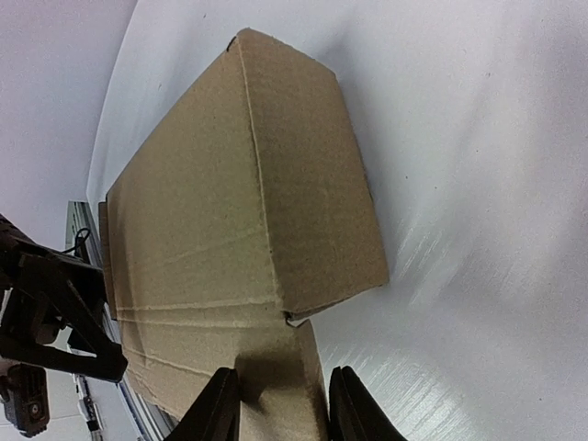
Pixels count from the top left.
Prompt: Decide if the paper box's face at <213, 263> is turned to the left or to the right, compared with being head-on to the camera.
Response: Left.

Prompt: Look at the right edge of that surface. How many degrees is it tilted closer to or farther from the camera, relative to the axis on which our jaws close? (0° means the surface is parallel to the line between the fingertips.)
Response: 44° closer.

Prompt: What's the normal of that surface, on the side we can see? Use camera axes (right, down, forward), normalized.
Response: (-0.68, 0.01, -0.73)

